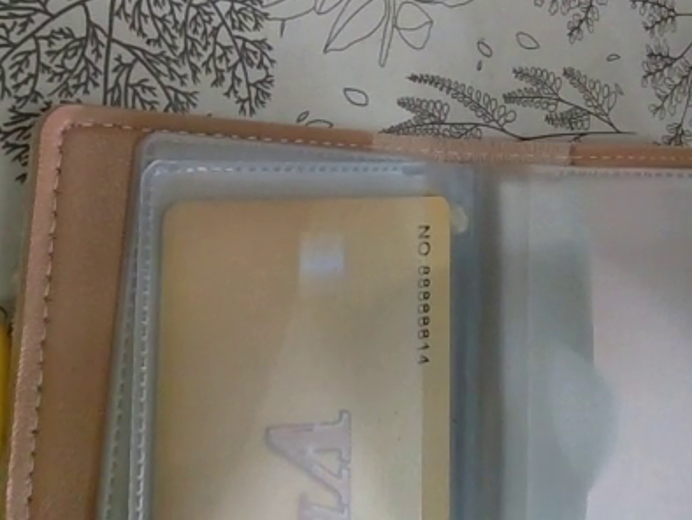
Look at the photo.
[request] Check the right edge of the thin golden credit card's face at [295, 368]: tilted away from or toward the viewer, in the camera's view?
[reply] Away
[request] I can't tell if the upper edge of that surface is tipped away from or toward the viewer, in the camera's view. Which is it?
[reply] Toward
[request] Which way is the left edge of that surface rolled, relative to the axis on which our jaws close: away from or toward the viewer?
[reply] Toward
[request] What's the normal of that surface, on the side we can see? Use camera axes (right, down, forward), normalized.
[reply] [0.26, 0.18, -0.95]
